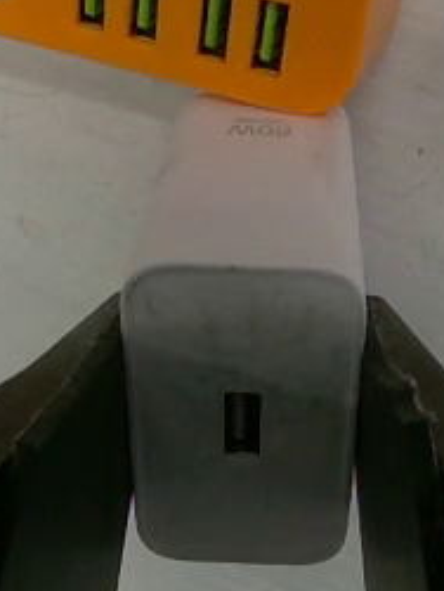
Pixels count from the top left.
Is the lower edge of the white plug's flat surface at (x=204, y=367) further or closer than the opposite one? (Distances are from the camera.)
further
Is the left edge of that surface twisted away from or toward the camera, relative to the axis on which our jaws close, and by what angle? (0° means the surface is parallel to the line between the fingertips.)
0°
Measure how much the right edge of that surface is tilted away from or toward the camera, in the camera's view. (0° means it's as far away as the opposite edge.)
6° toward
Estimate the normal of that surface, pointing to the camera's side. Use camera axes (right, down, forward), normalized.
x=-0.07, y=0.48, z=-0.87
